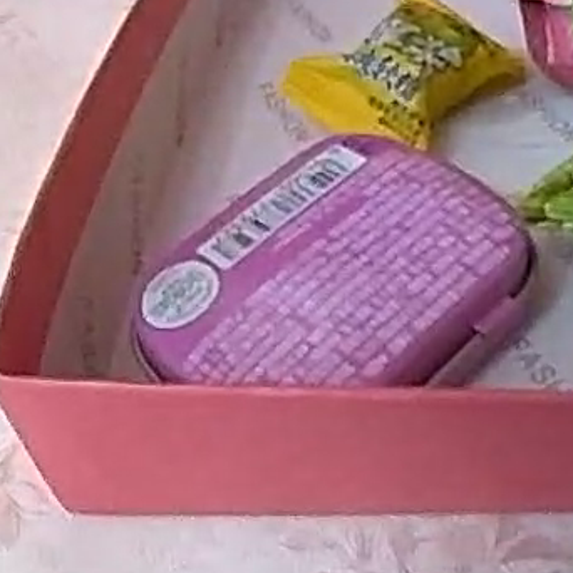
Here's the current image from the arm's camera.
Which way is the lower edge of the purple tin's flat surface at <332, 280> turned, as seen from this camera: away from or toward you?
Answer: toward
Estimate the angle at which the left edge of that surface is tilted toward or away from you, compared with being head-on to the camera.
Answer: away by 9 degrees
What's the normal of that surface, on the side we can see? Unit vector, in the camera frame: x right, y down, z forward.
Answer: [-0.16, -0.66, -0.74]
